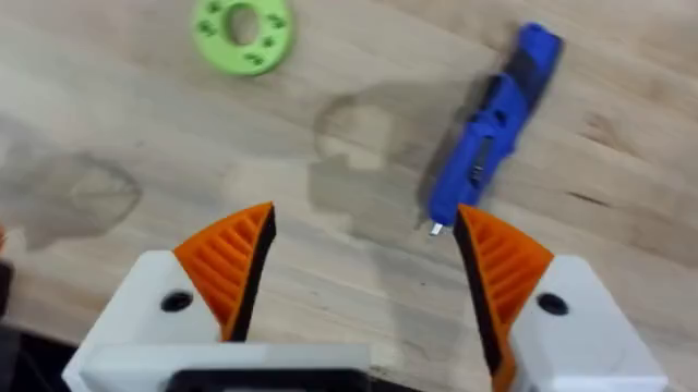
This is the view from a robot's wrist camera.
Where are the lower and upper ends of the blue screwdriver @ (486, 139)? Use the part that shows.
(429, 233) and (552, 30)
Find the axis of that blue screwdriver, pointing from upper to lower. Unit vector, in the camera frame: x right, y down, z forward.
x=-0.48, y=0.86, z=0.16
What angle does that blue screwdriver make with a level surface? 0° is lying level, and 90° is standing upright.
2 degrees
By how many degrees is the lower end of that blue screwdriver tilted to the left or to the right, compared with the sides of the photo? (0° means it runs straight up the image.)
31 degrees to the left
